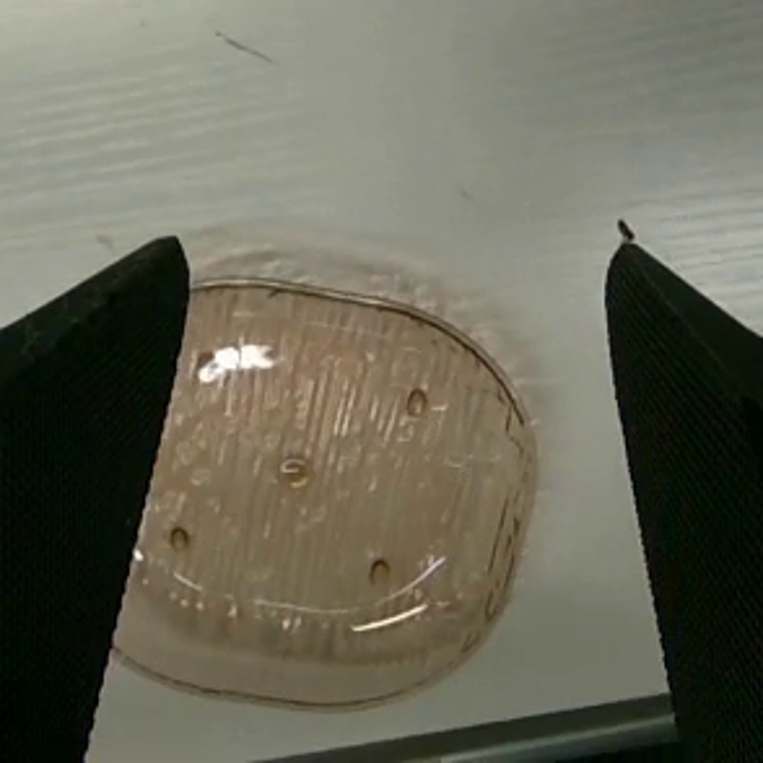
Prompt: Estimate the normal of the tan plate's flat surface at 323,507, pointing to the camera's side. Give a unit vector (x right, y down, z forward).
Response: (-0.06, 0.47, -0.88)

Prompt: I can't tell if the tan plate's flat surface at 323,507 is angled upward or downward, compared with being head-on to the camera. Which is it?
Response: Downward

